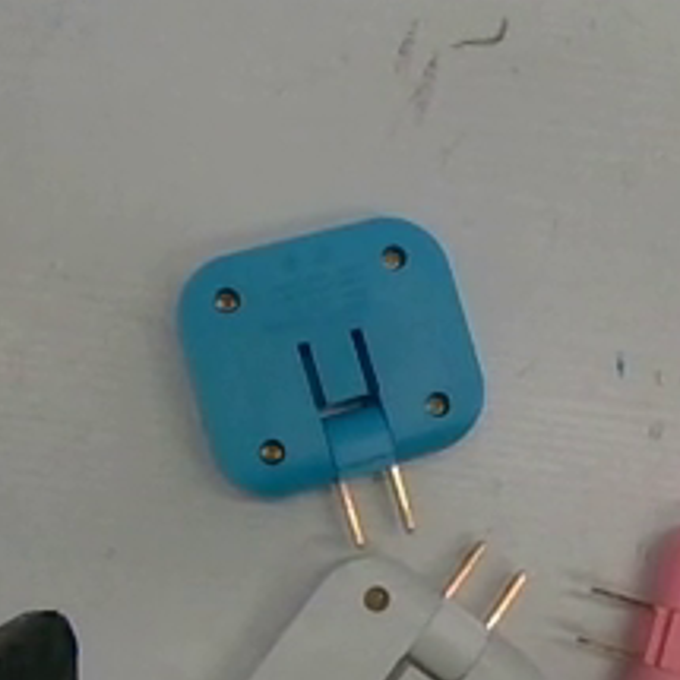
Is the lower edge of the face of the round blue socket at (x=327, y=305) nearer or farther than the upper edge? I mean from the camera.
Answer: nearer
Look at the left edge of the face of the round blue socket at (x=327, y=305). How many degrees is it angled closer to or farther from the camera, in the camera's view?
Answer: closer to the camera by 6 degrees
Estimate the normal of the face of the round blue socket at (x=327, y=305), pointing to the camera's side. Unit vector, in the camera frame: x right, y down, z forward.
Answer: x=0.12, y=-0.13, z=-0.98
